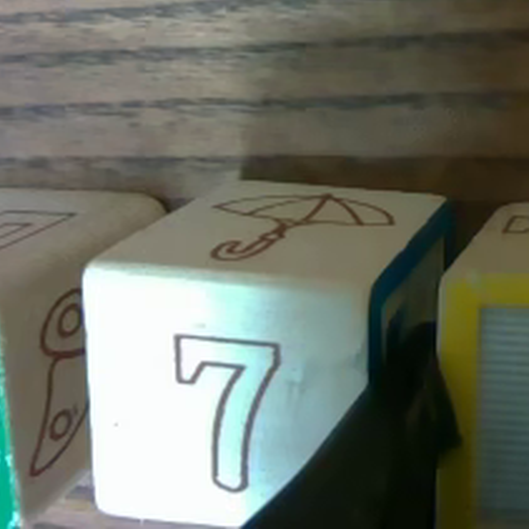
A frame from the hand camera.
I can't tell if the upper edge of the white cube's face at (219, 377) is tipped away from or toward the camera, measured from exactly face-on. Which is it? Toward the camera
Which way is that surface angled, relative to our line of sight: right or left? Left
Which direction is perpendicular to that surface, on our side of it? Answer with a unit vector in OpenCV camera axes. (-0.45, 0.36, -0.82)
